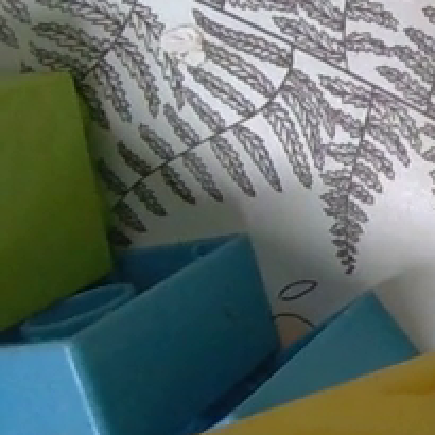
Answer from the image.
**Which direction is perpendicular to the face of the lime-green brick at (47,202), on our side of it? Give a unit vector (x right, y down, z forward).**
x=0.75, y=0.00, z=-0.66

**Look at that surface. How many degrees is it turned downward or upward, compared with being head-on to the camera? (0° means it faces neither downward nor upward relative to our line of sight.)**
0 degrees.

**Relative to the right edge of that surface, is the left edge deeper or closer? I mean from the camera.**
Closer.

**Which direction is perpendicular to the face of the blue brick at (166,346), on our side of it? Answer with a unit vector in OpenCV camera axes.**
x=0.74, y=-0.12, z=-0.66

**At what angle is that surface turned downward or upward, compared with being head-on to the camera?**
Upward by 4 degrees.

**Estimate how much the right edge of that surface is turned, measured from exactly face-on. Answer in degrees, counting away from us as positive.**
45

